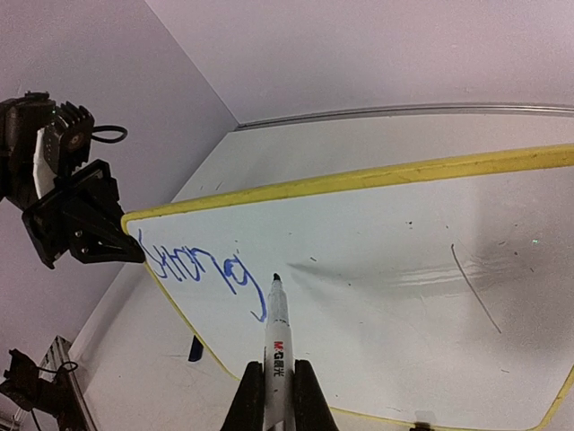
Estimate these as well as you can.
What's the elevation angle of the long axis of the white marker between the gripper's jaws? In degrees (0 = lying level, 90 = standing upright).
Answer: 20 degrees
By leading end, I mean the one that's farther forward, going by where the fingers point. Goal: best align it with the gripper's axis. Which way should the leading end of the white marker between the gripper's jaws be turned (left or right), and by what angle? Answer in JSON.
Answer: {"turn": "right", "degrees": 1}
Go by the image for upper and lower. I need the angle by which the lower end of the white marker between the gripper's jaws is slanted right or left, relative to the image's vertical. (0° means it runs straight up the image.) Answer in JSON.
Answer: {"direction": "right", "degrees": 1}
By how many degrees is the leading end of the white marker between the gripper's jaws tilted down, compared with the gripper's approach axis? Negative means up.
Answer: 6
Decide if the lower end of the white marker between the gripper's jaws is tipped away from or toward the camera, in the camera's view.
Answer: Toward
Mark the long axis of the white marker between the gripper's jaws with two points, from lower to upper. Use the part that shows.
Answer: (279, 430) and (277, 274)
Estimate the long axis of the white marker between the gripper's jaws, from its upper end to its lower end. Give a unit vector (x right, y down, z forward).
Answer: (0.03, 0.35, -0.94)
